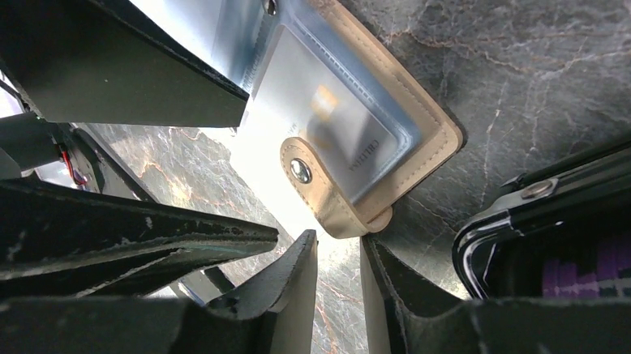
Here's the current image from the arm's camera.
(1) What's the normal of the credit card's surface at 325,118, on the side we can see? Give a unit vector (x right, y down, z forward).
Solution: [-0.62, 0.30, -0.72]
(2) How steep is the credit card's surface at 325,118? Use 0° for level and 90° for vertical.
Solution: 9°.
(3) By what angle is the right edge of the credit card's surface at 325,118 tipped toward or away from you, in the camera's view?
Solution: 37° toward.
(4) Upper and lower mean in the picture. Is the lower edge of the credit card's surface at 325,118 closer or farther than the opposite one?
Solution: Farther.
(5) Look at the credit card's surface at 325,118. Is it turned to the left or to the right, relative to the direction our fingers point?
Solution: Left.
